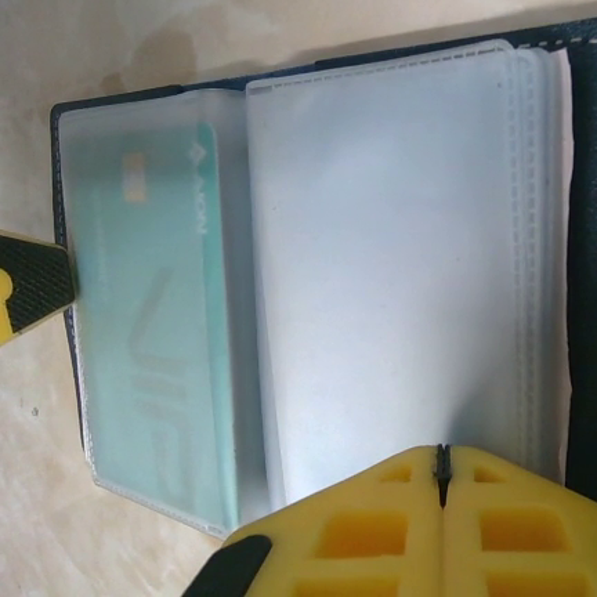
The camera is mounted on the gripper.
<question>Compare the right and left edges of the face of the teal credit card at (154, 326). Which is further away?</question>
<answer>left</answer>
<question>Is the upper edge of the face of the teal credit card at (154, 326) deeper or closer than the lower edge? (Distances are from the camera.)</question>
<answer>closer</answer>
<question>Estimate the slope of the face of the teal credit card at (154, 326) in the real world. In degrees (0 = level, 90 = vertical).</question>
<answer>0 degrees</answer>
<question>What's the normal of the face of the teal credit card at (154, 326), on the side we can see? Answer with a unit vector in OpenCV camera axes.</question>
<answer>x=-0.70, y=0.16, z=-0.69</answer>
